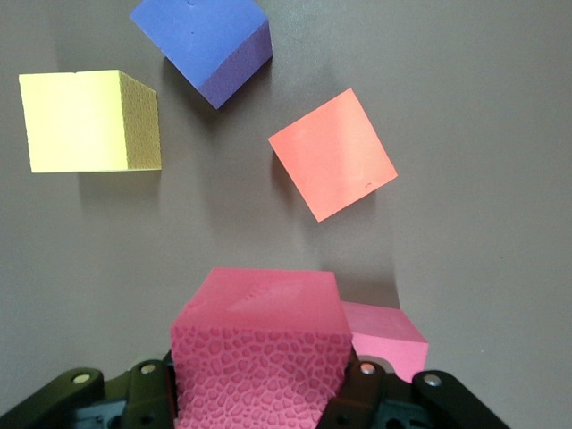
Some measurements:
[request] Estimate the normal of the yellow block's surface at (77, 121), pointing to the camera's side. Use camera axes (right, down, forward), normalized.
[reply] (0.00, 0.12, -0.99)
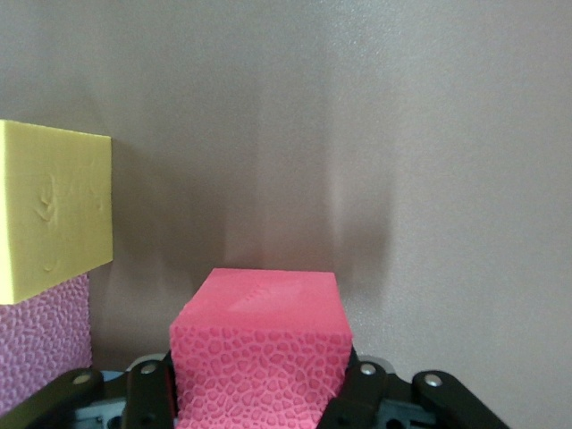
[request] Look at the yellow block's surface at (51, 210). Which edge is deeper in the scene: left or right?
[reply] the right edge
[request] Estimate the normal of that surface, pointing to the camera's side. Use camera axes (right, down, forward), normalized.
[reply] (1.00, 0.05, -0.06)
